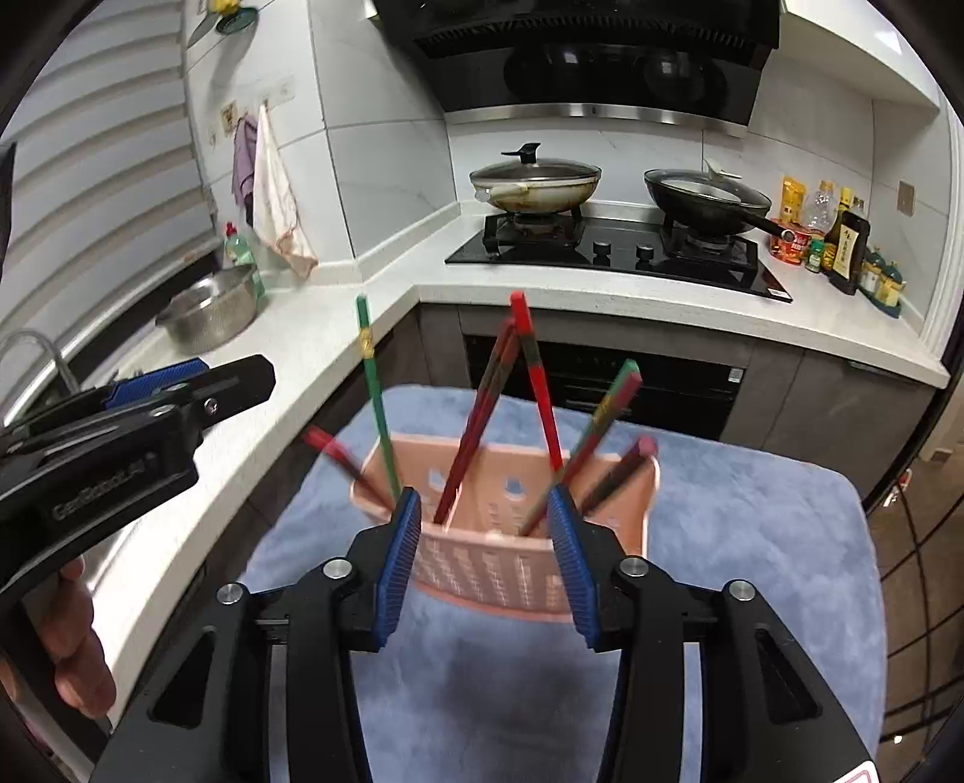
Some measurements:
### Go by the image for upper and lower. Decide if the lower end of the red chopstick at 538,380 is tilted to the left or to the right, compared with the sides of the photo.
Right.

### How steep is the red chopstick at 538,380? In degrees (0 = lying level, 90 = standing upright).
78 deg.

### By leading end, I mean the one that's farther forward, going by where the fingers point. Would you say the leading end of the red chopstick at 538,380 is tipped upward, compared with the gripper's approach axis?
No.

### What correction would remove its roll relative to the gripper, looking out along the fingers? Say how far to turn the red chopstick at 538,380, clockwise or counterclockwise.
Turn it CW by 17 deg.

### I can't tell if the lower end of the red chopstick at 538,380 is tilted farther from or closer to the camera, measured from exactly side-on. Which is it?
Farther.

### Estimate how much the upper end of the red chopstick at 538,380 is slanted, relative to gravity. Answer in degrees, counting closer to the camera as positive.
-7

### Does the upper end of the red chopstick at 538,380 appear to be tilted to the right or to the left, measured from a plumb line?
Left.

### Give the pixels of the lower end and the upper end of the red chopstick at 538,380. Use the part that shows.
558,470 and 515,291

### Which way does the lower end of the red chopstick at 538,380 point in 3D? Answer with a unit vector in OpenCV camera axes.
(0.28, 0.84, 0.47)

